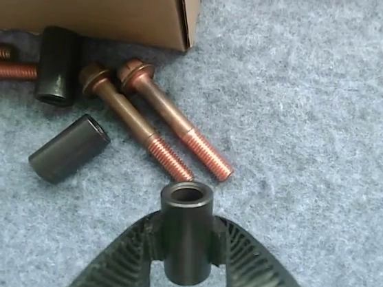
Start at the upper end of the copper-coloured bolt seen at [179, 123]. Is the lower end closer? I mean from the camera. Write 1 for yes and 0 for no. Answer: 1
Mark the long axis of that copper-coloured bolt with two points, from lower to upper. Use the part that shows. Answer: [227, 178] and [126, 63]
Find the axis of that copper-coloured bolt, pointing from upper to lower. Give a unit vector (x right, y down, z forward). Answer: [0.65, 0.75, -0.12]
